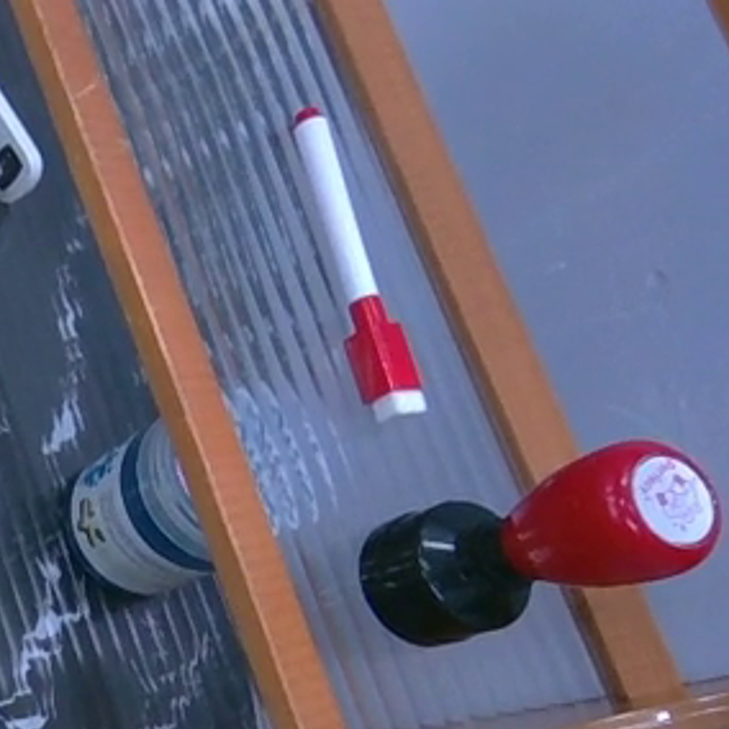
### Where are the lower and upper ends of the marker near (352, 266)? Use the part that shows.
(398, 418) and (304, 110)

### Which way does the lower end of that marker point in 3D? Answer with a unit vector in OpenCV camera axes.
(0.28, 0.91, -0.30)

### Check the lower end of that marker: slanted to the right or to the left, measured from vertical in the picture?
Right.

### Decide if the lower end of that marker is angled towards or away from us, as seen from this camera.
Towards.

